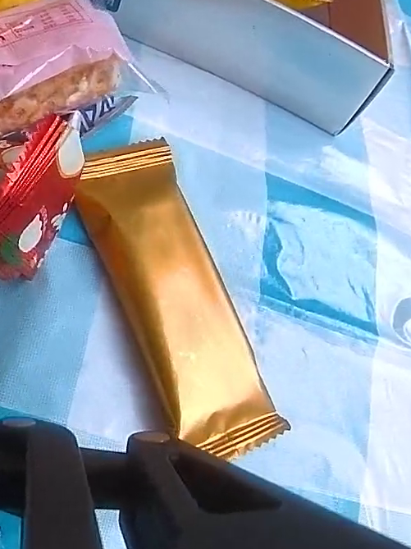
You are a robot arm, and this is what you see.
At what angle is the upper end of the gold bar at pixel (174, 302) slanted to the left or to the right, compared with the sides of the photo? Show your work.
Ends: upper (98, 150); lower (238, 458)
Result: 25 deg to the left

